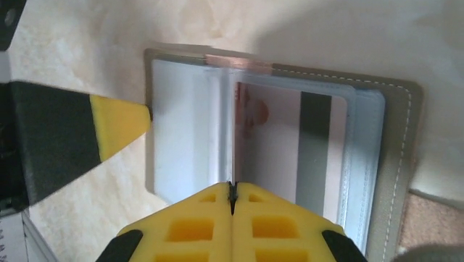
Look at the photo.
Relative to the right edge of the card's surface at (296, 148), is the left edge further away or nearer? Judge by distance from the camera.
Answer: Further away.
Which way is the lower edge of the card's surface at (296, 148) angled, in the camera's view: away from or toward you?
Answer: Away from me.
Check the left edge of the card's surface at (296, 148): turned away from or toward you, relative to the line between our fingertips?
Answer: Away from me.
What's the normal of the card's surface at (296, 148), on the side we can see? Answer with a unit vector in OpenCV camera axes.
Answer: [-0.67, 0.24, -0.71]
